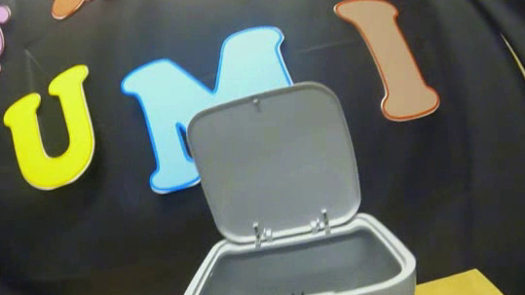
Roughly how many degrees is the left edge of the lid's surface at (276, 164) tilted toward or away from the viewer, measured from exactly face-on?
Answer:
4° toward the viewer
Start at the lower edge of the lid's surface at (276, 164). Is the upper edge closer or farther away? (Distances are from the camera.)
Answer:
closer
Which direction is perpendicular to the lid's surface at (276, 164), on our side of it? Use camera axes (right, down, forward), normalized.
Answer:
x=0.03, y=0.12, z=-0.99
